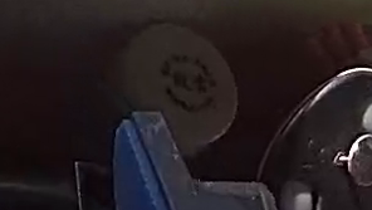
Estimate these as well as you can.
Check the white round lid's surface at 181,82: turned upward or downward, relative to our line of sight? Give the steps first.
Normal (right, down, forward): x=0.52, y=-0.38, z=-0.76
Result: Upward
